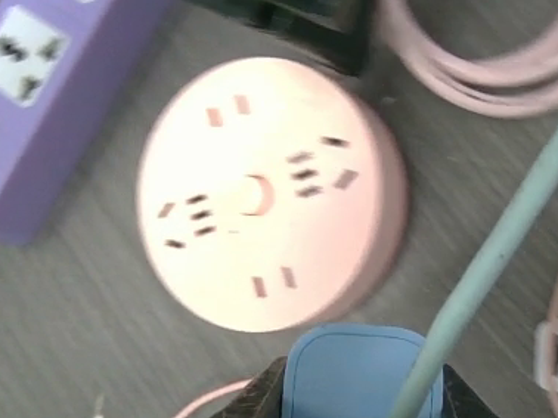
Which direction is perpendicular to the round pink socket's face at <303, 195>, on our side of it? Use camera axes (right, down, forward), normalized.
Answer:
x=-0.44, y=-0.11, z=-0.89
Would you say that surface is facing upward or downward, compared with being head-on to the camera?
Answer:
upward
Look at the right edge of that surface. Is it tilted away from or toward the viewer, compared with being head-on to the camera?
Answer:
toward the viewer
